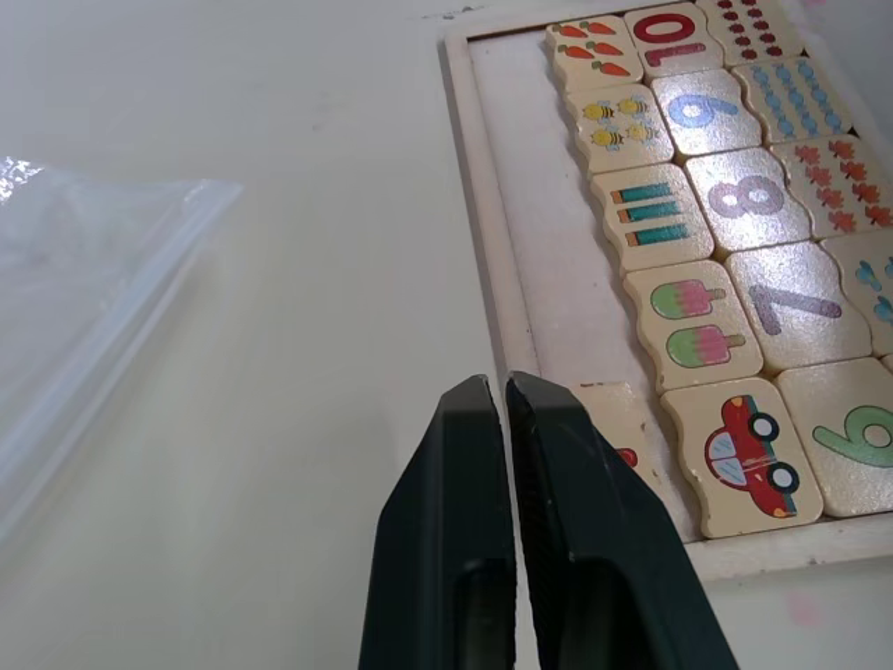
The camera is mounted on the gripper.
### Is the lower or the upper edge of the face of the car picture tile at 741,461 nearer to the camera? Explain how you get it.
Normal (right, down, forward): x=-0.09, y=-0.43, z=-0.90
Result: Lower

